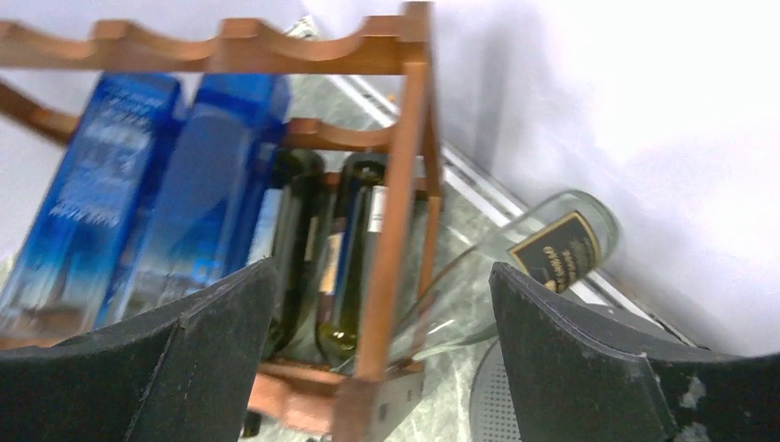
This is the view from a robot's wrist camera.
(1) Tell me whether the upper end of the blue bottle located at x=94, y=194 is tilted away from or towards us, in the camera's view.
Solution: away
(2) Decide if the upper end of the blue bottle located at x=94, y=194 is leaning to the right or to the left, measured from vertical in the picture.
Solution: right
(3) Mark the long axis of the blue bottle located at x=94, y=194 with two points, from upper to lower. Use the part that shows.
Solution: x=140, y=62 and x=42, y=338
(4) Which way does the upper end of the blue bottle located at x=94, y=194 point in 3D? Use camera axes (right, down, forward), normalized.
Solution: [0.11, -0.95, 0.28]
